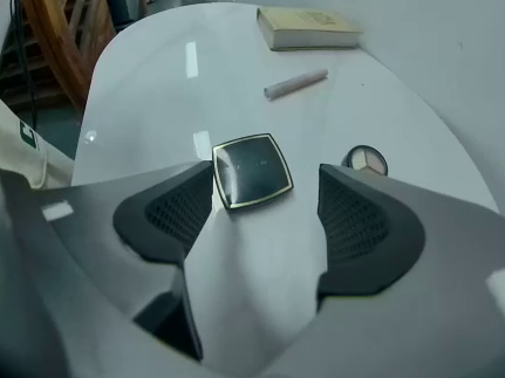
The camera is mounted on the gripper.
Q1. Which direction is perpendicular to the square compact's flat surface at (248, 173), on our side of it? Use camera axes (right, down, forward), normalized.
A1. [0.02, -0.27, -0.96]

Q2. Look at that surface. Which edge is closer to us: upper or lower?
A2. lower

